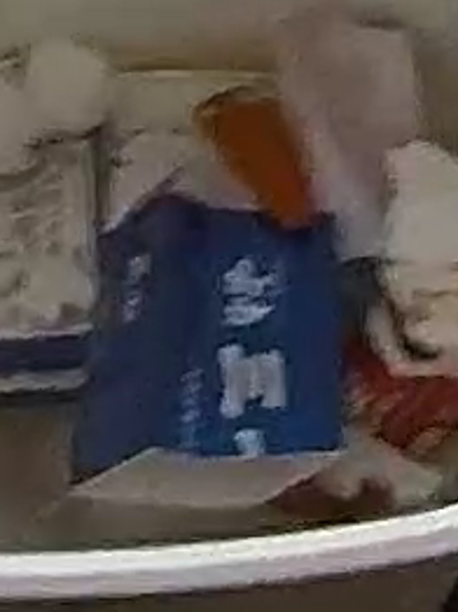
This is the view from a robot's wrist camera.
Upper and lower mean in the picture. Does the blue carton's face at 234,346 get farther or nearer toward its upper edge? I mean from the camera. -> Farther.
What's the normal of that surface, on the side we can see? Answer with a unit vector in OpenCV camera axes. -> (0.05, -0.61, -0.79)
